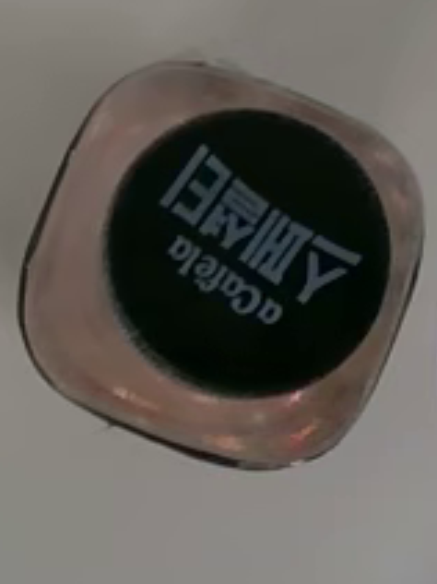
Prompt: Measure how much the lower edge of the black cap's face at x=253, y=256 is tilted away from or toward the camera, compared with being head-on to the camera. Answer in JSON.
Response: {"direction": "toward", "degrees": 2}

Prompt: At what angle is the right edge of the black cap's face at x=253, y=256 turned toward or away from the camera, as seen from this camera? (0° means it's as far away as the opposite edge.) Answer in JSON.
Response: {"direction": "away", "degrees": 6}

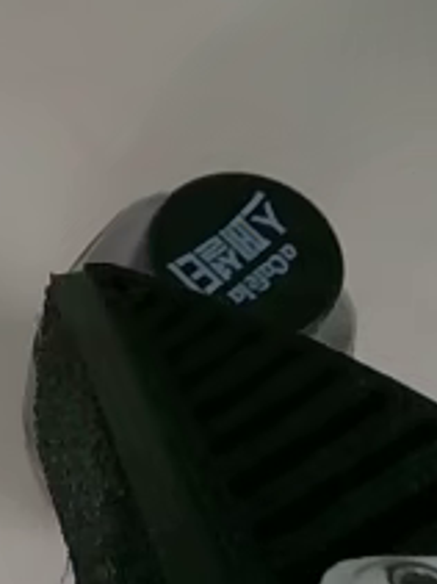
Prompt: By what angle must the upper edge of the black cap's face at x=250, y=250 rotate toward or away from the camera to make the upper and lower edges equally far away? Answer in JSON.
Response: {"turn": "toward", "degrees": 24}

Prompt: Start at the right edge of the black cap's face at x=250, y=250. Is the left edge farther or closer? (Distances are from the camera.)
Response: Closer

